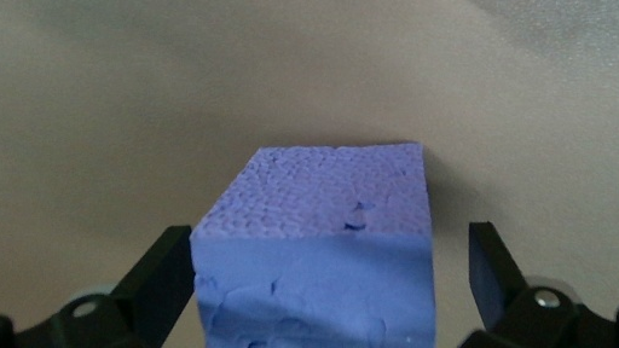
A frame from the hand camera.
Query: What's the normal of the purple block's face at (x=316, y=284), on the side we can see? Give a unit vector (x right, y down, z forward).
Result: x=-0.18, y=0.32, z=-0.93
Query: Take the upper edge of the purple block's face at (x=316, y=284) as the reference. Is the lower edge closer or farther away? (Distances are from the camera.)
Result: Farther away
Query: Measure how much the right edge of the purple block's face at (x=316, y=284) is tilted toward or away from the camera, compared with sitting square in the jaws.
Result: Toward the camera by 5 degrees
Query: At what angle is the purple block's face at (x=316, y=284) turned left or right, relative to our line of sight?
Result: Left by 11 degrees
